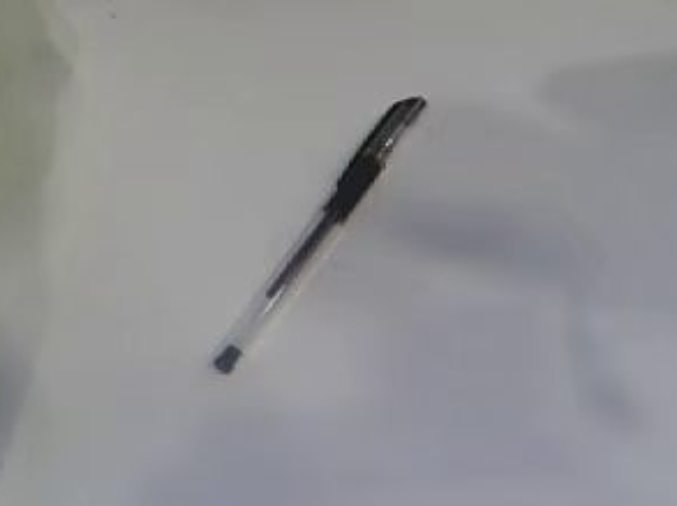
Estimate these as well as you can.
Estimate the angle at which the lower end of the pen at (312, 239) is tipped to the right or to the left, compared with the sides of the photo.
36° to the left
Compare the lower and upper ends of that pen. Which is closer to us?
The lower end
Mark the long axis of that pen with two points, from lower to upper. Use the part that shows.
(218, 369) and (417, 95)
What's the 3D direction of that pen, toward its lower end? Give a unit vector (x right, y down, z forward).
x=-0.49, y=0.71, z=-0.50
